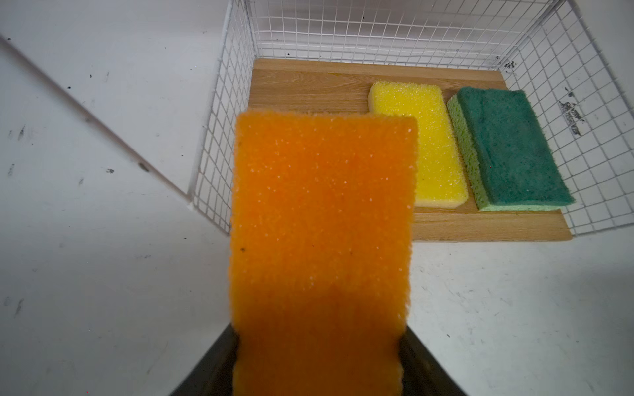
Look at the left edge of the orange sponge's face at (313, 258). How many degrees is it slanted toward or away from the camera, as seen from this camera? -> 1 degree toward the camera
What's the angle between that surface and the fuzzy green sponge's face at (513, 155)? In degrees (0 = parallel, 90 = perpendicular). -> 20 degrees
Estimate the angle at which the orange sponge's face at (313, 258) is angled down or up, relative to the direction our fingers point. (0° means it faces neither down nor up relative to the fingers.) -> 29 degrees up
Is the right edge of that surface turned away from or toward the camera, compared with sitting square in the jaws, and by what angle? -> 1 degree away from the camera
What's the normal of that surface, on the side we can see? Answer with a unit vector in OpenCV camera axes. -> (0.04, -0.03, -1.00)
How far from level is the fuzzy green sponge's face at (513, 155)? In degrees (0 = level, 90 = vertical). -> 1 degree
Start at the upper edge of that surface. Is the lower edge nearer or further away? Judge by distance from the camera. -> Nearer
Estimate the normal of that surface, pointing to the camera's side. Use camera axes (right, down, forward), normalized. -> (0.06, -0.37, -0.93)
